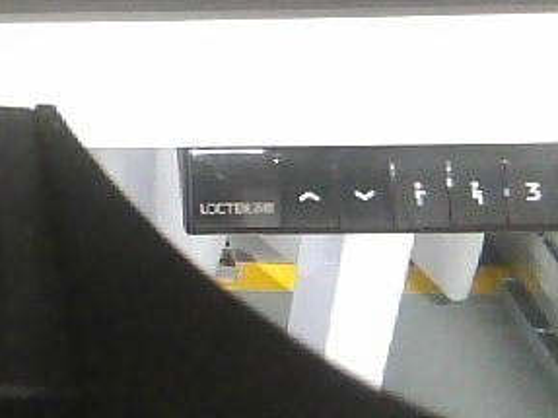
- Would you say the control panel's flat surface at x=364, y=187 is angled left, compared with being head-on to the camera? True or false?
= false
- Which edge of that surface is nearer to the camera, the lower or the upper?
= the upper edge
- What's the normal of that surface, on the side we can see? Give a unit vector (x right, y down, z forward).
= x=0.25, y=0.27, z=-0.93
